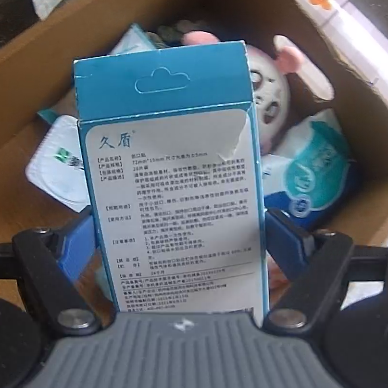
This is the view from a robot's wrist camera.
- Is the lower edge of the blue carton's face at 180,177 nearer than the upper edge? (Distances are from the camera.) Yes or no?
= no
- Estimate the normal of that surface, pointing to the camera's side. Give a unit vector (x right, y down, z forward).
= (0.08, 0.31, -0.95)
